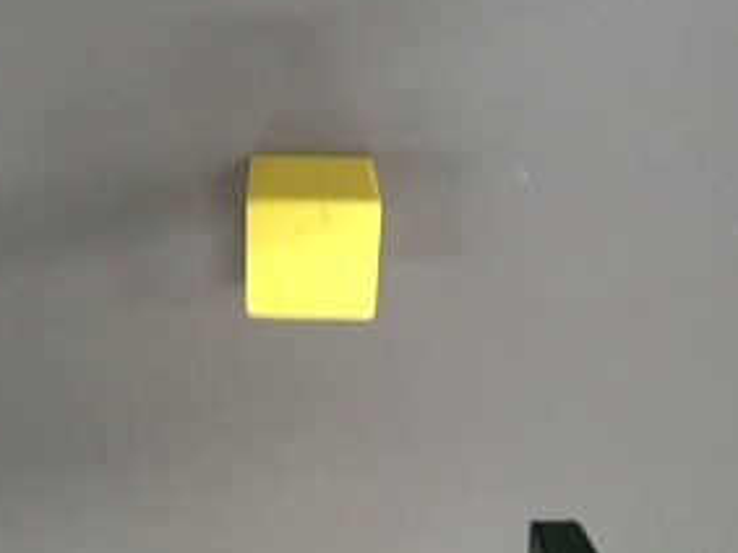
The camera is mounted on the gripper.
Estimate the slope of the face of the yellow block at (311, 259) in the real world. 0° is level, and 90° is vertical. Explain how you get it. Normal (right, down, forward): (0.09, 0.45, -0.89)
Up: (0.06, 0.47, -0.88)
Result: 2°.
